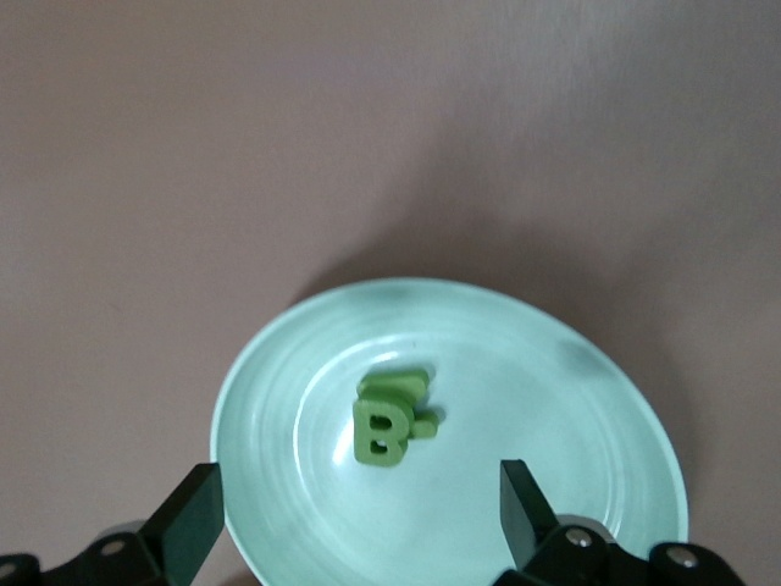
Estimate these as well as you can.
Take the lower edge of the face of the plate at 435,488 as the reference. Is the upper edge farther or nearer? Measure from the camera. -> Nearer.
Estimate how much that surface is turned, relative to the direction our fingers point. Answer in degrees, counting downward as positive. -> 10
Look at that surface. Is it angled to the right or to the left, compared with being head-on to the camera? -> Left.
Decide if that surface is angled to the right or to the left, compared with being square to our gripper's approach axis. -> Left.
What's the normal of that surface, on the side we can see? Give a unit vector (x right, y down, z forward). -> (-0.25, 0.27, -0.93)
